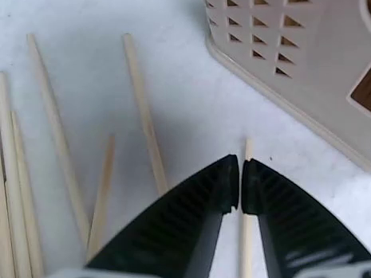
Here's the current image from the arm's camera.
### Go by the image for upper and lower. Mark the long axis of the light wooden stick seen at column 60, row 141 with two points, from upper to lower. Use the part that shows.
column 30, row 34 and column 89, row 245

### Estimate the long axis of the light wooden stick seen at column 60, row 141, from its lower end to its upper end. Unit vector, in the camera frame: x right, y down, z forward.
[-0.35, -0.88, 0.31]

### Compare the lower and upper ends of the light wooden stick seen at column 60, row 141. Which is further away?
Upper

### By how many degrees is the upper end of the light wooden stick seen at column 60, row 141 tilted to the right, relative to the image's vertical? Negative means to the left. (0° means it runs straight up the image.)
-15

